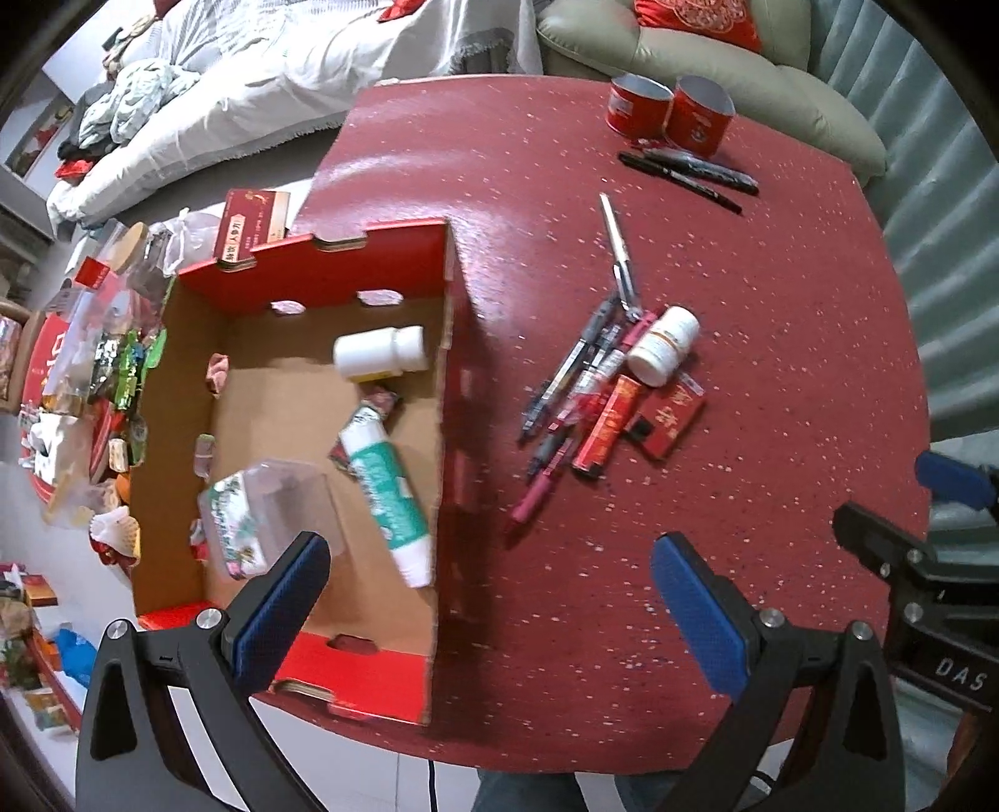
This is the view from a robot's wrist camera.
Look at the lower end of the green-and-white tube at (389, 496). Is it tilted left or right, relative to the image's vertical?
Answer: Right
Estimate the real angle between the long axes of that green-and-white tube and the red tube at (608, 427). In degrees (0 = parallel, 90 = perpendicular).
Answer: 56°
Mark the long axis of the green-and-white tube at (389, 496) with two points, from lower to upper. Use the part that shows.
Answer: (430, 585) and (352, 405)
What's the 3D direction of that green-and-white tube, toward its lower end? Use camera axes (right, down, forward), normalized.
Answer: (0.42, 0.90, -0.14)
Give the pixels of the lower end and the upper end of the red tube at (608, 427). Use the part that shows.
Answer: (582, 475) and (633, 379)
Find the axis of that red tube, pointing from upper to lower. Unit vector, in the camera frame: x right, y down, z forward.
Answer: (-0.52, 0.83, -0.19)
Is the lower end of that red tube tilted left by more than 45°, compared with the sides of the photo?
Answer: No
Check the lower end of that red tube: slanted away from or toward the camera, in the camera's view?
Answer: Toward the camera
